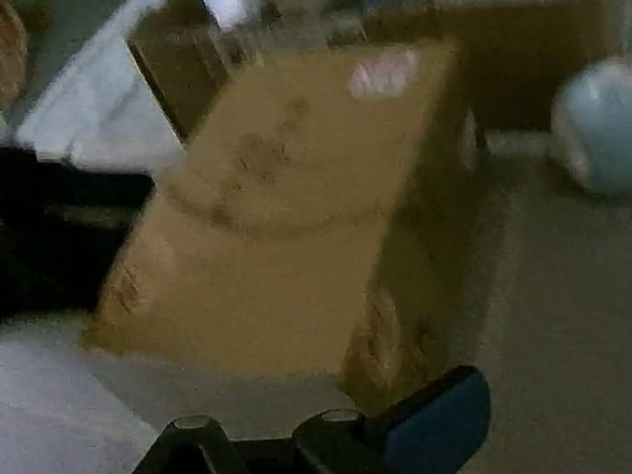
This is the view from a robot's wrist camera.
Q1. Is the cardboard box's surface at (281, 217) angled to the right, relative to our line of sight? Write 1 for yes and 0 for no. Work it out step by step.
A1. Normal (right, down, forward): x=-0.37, y=-0.65, z=-0.67
Result: 0

